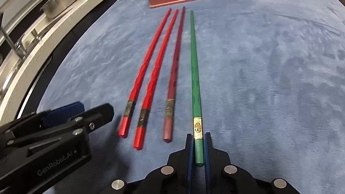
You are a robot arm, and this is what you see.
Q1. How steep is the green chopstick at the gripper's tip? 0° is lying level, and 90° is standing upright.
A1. 1°

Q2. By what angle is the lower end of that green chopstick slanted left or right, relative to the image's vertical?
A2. 3° right

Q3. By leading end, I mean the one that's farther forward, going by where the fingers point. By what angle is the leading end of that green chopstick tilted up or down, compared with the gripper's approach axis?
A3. 41° up

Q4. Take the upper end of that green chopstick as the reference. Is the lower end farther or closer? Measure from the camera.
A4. closer

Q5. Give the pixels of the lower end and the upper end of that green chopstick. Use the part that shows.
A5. (200, 166) and (191, 11)

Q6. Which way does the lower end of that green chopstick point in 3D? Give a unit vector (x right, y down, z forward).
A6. (-0.04, 0.82, -0.57)

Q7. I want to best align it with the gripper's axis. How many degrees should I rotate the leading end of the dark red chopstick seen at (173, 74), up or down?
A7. turn it 42° down

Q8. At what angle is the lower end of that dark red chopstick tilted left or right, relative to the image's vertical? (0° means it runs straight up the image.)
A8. 7° left

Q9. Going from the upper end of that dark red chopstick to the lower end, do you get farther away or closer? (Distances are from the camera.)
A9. closer

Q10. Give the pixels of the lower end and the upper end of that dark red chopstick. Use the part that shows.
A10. (167, 142) and (184, 7)

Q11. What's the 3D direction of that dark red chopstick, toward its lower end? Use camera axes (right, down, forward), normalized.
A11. (-0.08, 0.83, -0.55)

